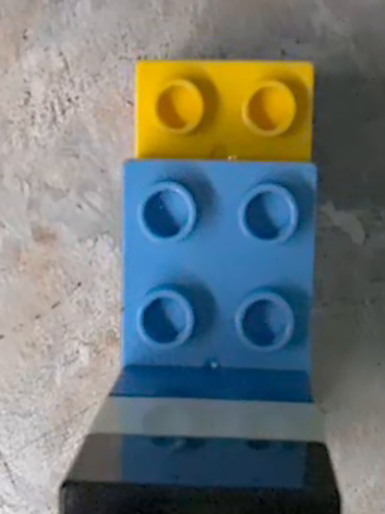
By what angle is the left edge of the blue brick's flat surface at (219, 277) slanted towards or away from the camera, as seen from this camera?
6° away.
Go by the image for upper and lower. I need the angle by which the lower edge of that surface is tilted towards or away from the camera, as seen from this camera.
7° away.
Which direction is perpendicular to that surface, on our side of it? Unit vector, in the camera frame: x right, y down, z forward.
(-0.13, 0.10, -0.99)
